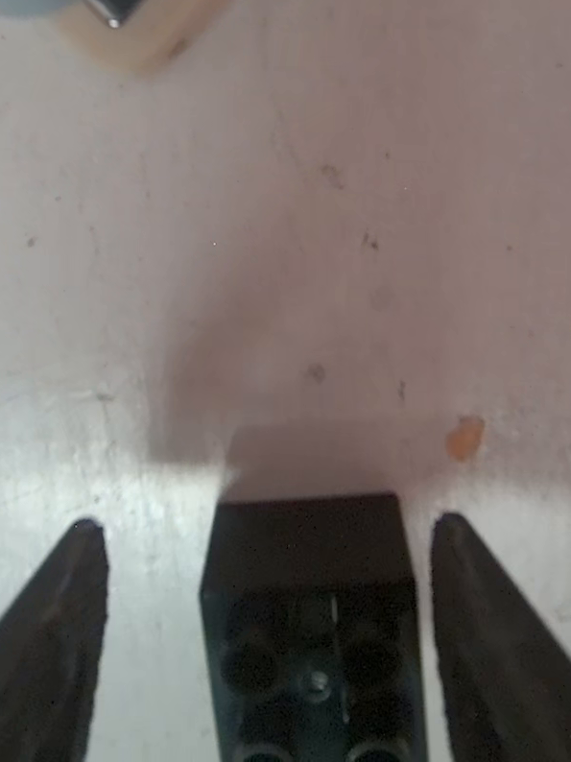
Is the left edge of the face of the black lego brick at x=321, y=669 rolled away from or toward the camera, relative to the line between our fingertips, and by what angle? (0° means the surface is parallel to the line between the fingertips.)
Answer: away by 3 deg
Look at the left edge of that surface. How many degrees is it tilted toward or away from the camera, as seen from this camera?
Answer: 0 deg
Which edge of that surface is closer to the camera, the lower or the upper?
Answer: upper
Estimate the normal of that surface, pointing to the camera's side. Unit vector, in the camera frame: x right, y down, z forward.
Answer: (-0.04, 0.39, -0.92)
